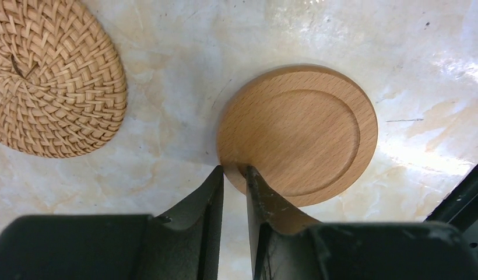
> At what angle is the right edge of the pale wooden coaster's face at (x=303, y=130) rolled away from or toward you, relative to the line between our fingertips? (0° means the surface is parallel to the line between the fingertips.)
3° toward me
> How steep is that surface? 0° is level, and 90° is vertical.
3°
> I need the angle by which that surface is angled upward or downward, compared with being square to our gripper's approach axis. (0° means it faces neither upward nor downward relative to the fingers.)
22° upward
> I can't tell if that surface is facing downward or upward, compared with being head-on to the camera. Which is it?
downward
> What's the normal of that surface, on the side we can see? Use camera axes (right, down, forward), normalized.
(-0.04, 0.47, -0.88)
